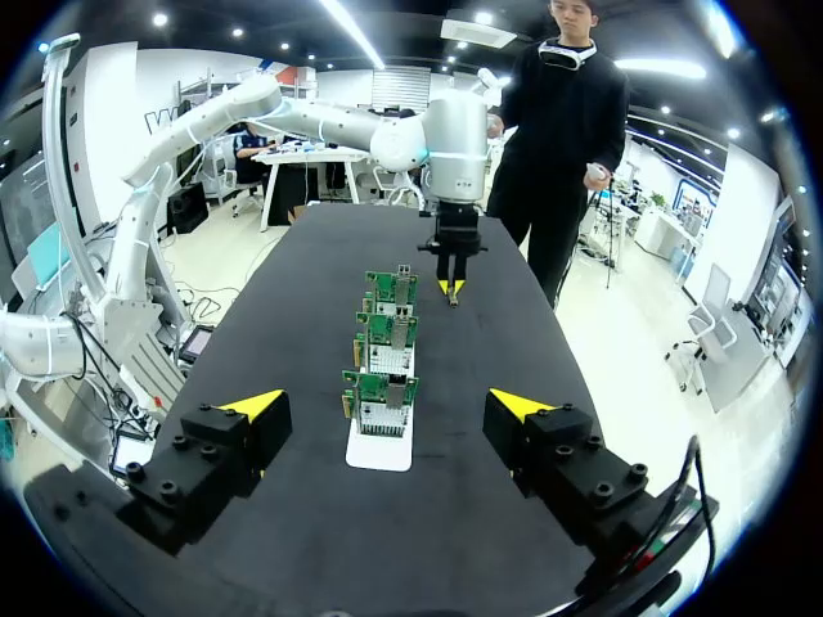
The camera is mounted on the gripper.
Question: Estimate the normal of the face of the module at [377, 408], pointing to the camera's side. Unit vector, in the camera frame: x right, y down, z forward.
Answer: x=0.02, y=0.60, z=-0.80

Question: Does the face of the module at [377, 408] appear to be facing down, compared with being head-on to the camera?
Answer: Yes.

